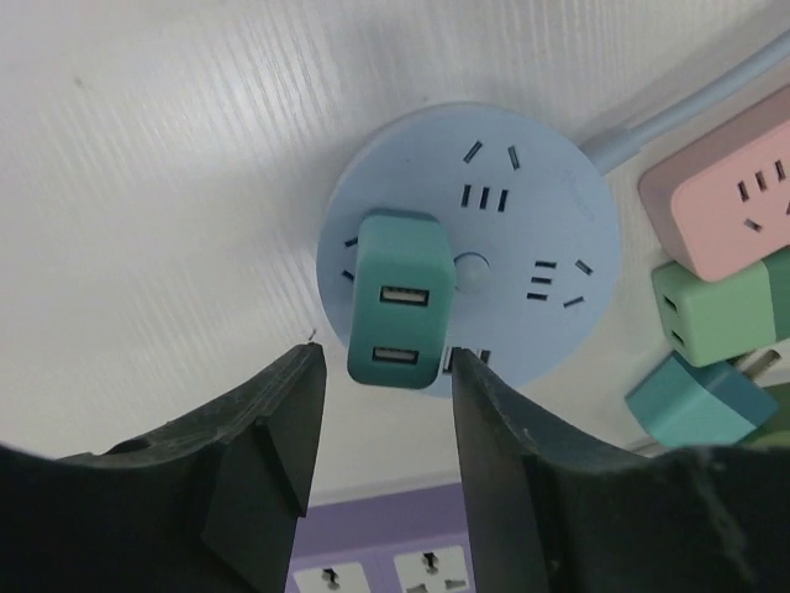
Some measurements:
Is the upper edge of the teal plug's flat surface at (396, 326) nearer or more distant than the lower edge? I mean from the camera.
nearer
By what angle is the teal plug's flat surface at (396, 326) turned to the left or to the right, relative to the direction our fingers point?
0 degrees
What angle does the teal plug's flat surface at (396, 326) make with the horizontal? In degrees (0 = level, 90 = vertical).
5 degrees
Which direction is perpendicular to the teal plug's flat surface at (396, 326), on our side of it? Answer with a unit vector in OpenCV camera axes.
x=-0.03, y=0.36, z=-0.93
